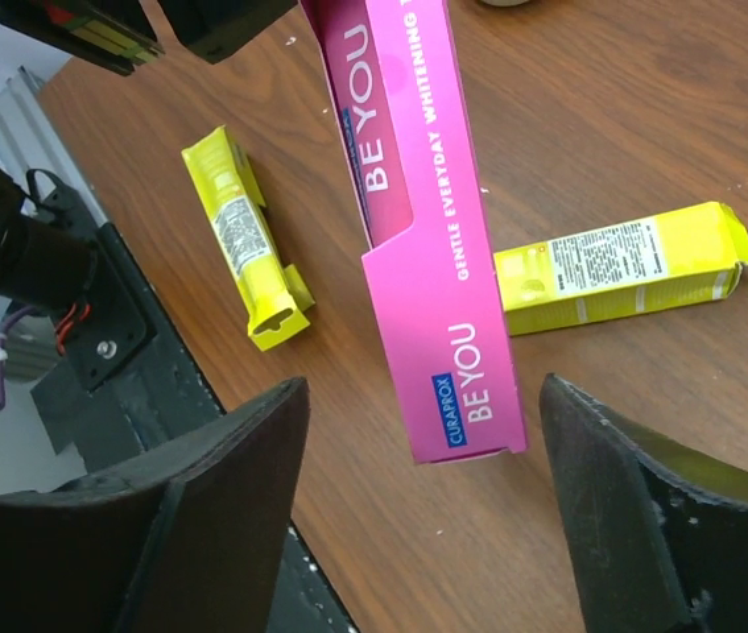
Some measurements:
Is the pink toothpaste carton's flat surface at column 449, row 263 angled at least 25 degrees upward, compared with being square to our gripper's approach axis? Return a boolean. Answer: True
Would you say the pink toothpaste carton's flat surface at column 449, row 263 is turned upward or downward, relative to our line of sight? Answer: Downward
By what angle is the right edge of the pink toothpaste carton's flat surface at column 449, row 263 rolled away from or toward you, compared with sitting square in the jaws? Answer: Toward me by 1 degree
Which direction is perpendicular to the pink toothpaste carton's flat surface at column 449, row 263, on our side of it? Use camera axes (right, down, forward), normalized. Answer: x=-0.12, y=0.28, z=-0.95
